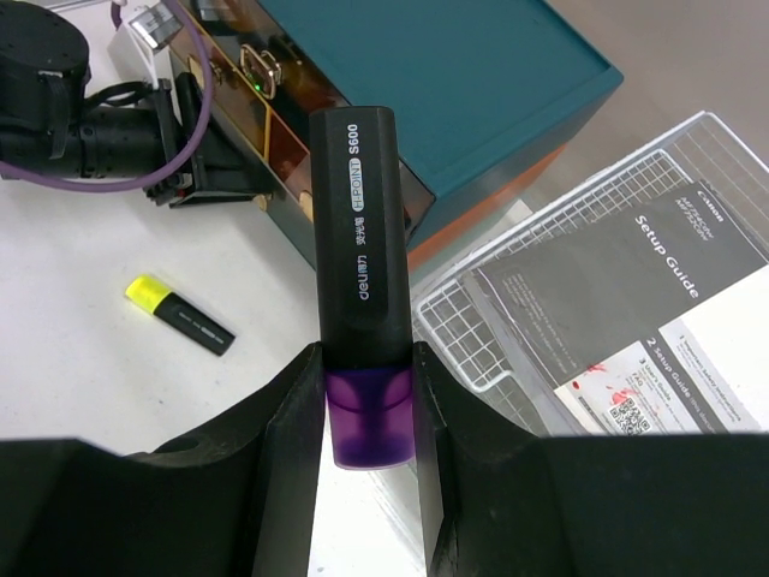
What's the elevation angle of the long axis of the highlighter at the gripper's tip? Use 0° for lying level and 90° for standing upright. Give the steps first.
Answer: Ends: upper (348, 107); lower (375, 469)
Axis, lower to upper (right, down, forward): x=-0.07, y=-1.00, z=-0.02
Up: x=0.26, y=-0.40, z=-0.88
Result: 23°
